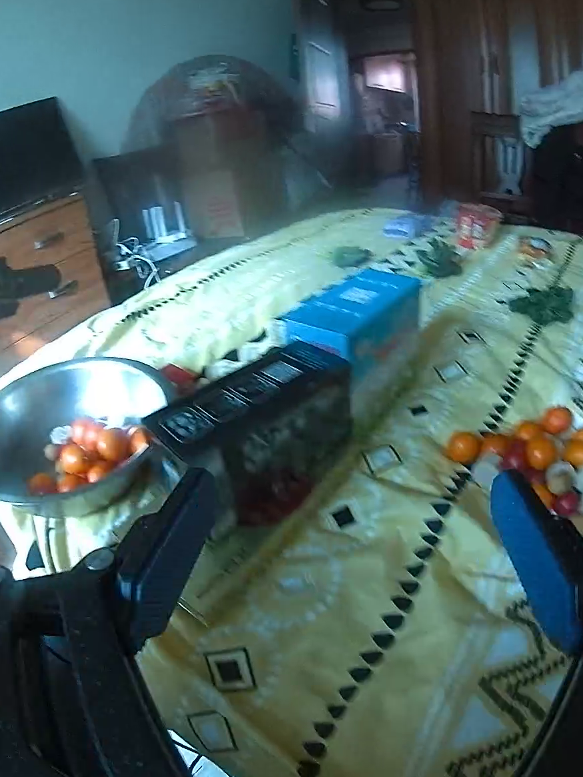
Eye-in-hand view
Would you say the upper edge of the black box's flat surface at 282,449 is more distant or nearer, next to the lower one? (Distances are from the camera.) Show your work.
Normal (right, down, forward): (0.73, 0.34, -0.59)
Result: nearer
